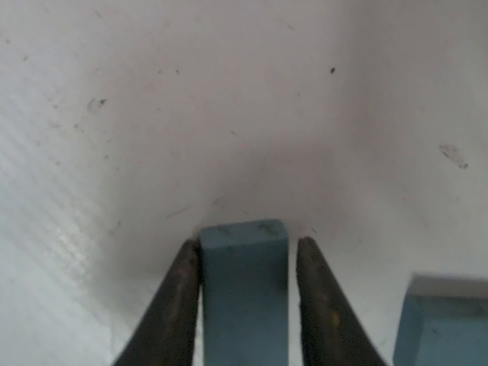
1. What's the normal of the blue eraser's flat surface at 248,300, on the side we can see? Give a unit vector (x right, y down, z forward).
[0.16, 0.41, -0.90]
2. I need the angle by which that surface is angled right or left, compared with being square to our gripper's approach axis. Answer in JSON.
{"direction": "right", "degrees": 10}
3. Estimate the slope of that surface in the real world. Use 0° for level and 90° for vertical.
1°
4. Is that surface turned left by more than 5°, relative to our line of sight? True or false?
false
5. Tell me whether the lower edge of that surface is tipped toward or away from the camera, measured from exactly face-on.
away
